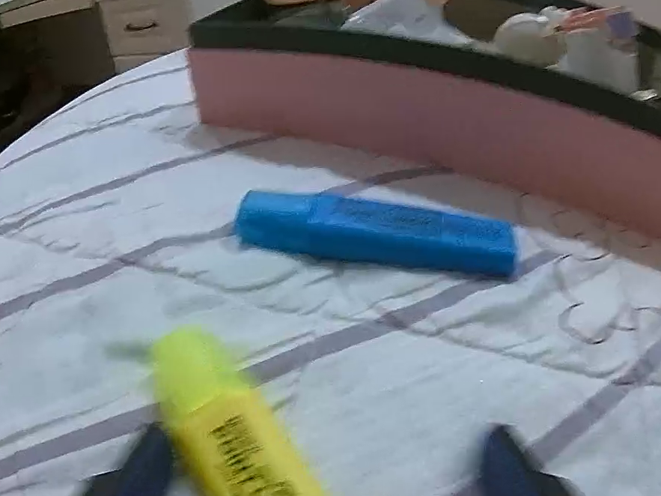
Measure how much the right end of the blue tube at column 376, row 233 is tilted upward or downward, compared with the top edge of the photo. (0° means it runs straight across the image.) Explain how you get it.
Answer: Ends: right column 517, row 253; left column 235, row 217
Result: Downward by 7°
